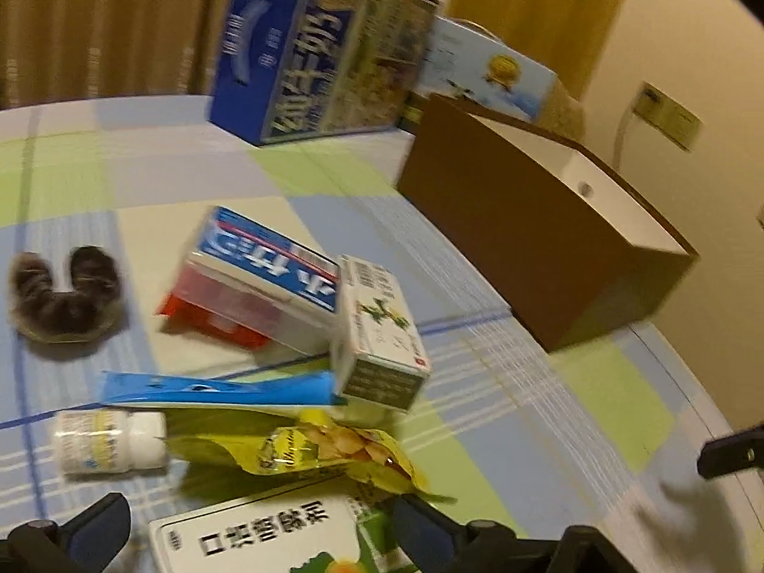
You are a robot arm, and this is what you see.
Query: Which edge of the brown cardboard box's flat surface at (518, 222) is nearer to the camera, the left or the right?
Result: Right.
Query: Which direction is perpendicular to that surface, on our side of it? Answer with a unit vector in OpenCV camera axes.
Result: [-0.77, 0.11, -0.63]
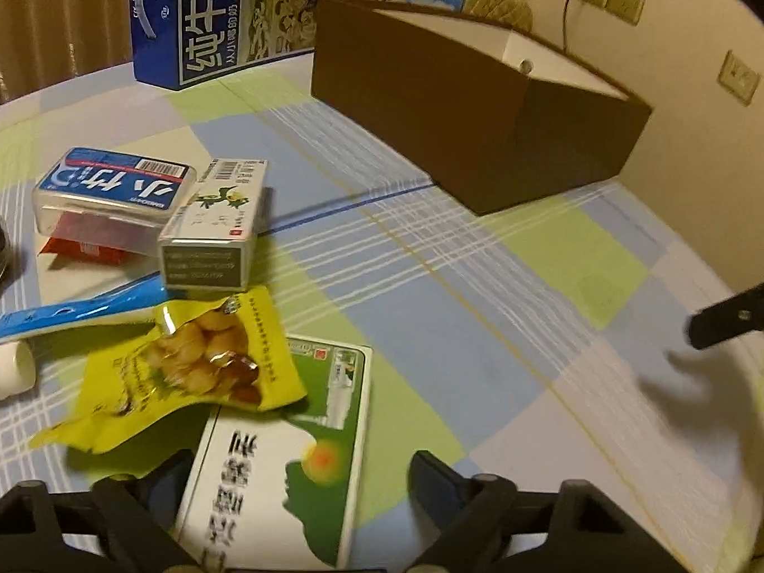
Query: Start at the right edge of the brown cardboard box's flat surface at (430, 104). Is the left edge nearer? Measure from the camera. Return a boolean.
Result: False
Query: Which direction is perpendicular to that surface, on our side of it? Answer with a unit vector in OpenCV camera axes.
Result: [-0.77, 0.34, -0.54]
